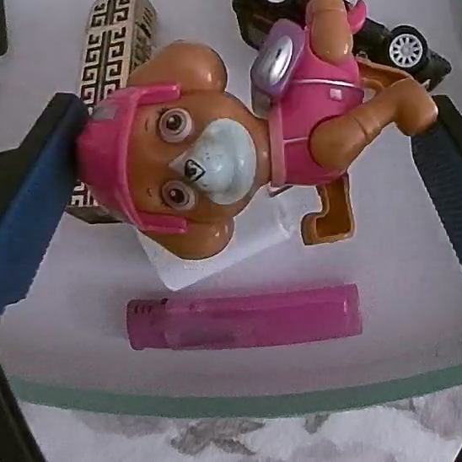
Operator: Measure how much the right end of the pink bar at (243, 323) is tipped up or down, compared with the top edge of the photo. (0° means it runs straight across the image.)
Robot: 4° up
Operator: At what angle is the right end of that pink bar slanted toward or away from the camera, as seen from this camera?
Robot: 12° toward the camera
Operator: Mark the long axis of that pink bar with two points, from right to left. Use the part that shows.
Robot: (360, 309) and (126, 326)
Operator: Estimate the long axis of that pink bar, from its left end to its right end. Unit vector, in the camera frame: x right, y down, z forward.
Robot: [0.97, -0.11, -0.21]
